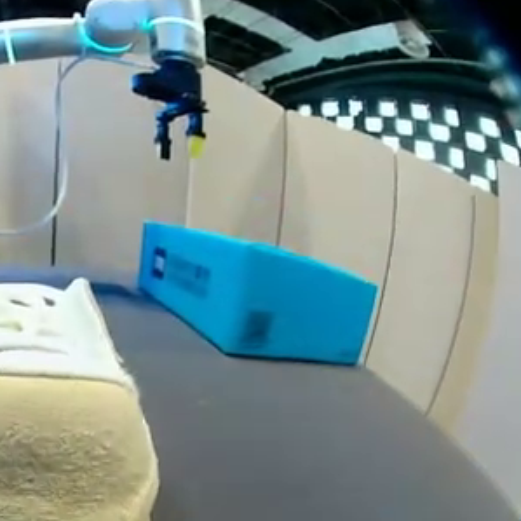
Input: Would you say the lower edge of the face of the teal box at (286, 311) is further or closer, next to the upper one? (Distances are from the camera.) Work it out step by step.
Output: Normal (right, down, forward): [0.60, 0.17, -0.78]
Result: further
